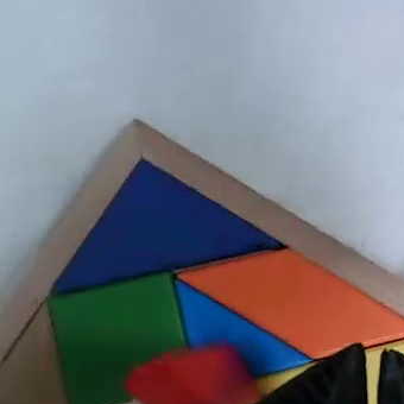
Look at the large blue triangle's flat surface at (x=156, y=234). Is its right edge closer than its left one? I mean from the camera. Yes.
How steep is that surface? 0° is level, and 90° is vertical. 0 degrees.
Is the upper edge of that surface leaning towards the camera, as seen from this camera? No.
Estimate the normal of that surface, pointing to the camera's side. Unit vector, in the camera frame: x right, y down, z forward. (-0.19, -0.23, -0.95)
